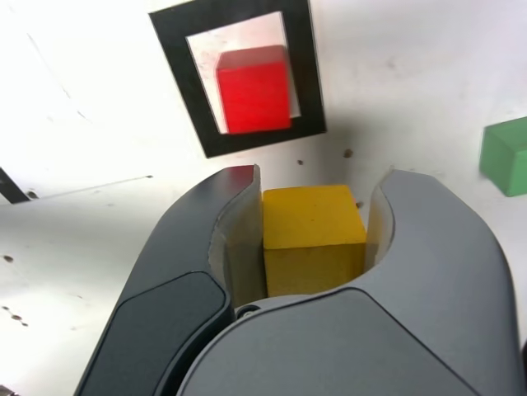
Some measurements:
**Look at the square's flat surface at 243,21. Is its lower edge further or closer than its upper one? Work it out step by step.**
Normal (right, down, forward): [0.00, 0.61, -0.79]
Result: further

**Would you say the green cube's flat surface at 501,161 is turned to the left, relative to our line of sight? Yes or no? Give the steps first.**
Normal (right, down, forward): [-0.96, 0.20, 0.17]
Result: yes

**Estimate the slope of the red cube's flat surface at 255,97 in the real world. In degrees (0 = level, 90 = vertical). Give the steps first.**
Normal (right, down, forward): [-0.01, 0.60, -0.80]
Up: [0.00, 0.61, -0.79]
Result: 1 degree

